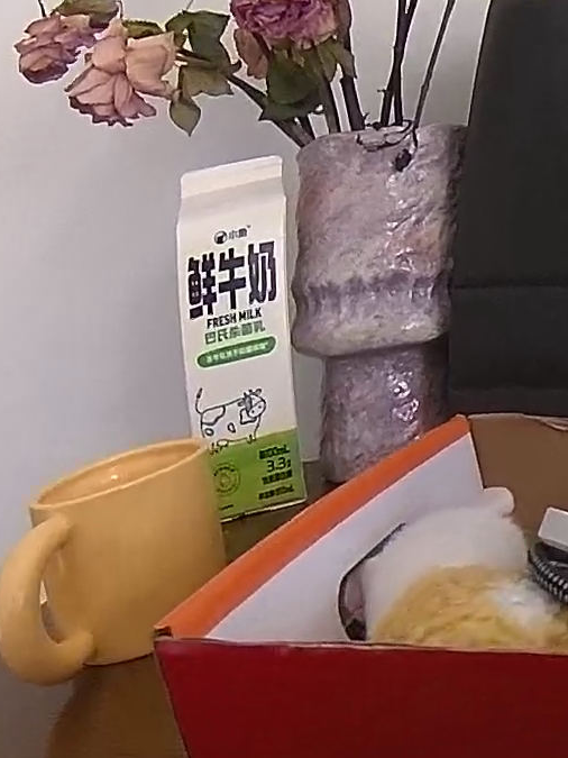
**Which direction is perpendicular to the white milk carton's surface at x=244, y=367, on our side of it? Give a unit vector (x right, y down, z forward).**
x=0.07, y=0.08, z=-0.99

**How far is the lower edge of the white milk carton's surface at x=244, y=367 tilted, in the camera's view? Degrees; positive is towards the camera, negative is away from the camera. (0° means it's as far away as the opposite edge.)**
-4

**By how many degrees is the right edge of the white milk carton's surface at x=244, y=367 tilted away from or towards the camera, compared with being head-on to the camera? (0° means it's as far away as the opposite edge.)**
1° away

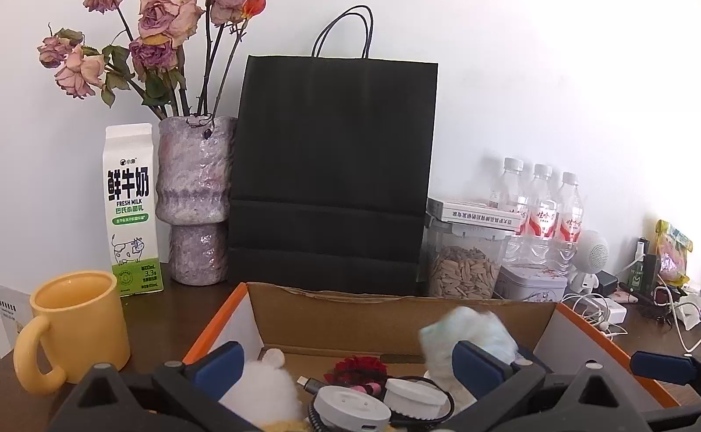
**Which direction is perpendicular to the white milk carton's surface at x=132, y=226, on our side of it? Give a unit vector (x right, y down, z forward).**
x=0.61, y=0.16, z=-0.78

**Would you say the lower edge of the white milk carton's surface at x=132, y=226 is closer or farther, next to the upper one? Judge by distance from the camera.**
farther

